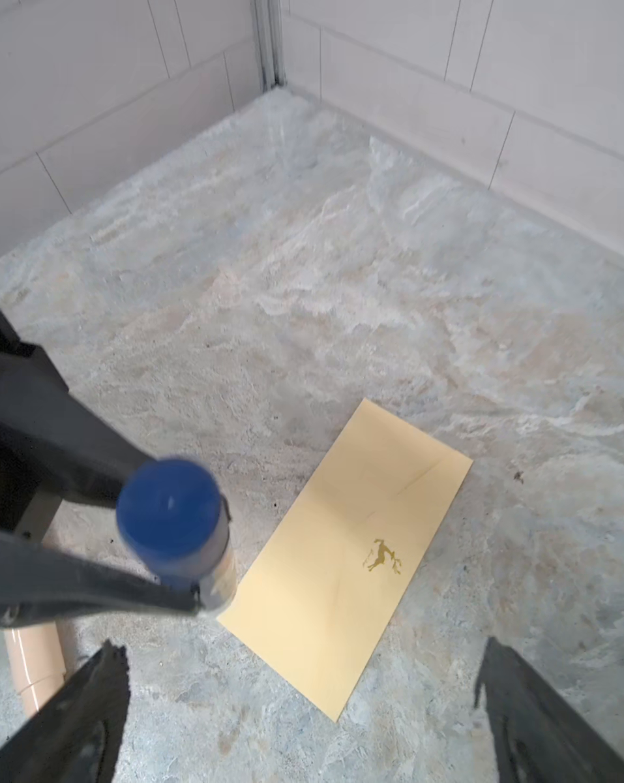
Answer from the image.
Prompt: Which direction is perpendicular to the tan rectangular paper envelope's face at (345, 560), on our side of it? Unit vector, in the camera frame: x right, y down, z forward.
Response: (-0.05, -0.53, -0.85)

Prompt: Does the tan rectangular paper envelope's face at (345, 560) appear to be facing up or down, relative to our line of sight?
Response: up

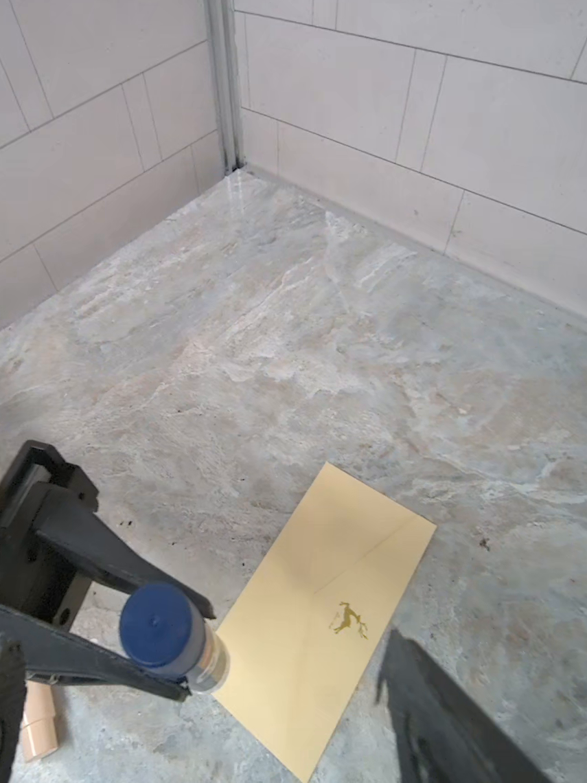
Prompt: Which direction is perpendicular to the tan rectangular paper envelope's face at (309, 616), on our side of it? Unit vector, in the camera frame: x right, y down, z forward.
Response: (-0.01, -0.59, -0.81)

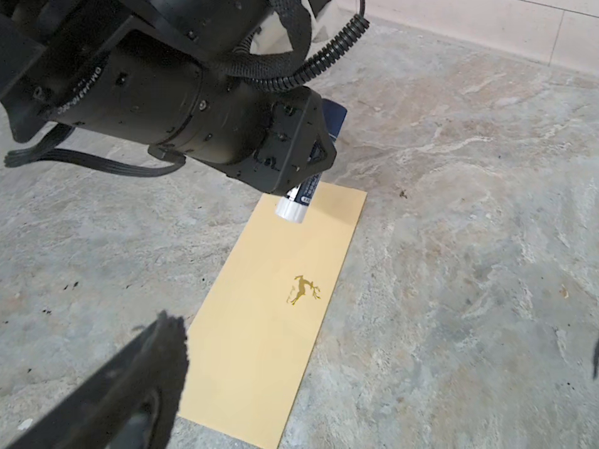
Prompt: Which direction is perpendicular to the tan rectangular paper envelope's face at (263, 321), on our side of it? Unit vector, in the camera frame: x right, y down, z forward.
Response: (-0.18, -0.53, -0.83)

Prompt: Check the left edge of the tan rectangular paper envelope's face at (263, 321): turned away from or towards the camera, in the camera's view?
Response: away

